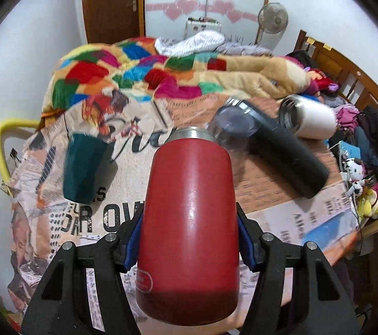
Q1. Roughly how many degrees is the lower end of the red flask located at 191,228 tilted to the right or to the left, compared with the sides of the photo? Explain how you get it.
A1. Ends: lower 188,325; upper 194,127
Result: 2 degrees left

